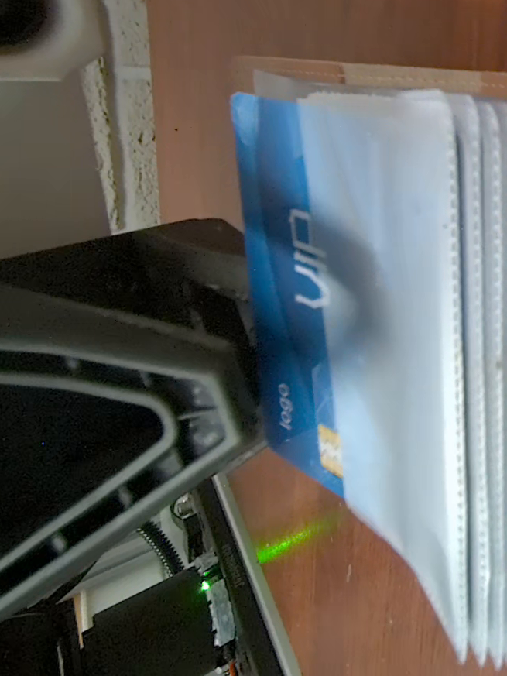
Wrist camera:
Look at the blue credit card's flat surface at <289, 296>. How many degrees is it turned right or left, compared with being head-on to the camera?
69 degrees left
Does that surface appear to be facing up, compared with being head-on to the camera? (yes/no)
no
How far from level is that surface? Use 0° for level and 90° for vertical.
7 degrees
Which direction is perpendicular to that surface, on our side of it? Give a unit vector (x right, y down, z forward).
x=-0.92, y=0.27, z=-0.30
